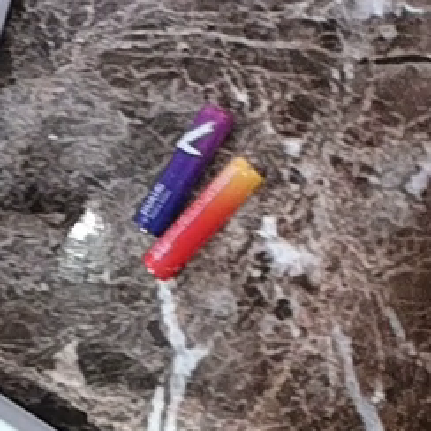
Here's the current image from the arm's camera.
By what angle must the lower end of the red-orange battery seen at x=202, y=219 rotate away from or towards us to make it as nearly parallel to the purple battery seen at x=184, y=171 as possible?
turn it 2° towards us

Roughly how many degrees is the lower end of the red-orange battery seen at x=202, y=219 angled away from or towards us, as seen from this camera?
4° away

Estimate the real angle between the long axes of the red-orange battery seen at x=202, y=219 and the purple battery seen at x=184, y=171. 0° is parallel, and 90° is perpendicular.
12°

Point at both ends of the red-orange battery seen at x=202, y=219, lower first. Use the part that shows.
x=150, y=271 and x=252, y=167

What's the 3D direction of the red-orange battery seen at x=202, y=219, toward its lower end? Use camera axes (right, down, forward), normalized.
x=-0.71, y=0.70, z=0.04

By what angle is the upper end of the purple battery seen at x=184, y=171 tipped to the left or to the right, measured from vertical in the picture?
31° right

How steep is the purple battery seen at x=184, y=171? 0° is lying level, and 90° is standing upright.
1°

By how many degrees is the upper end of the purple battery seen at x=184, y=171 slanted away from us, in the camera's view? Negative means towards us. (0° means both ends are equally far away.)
2

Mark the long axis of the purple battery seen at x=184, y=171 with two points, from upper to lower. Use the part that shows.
x=220, y=108 and x=147, y=232

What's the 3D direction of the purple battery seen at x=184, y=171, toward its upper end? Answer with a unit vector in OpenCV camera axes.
x=0.56, y=-0.83, z=0.00

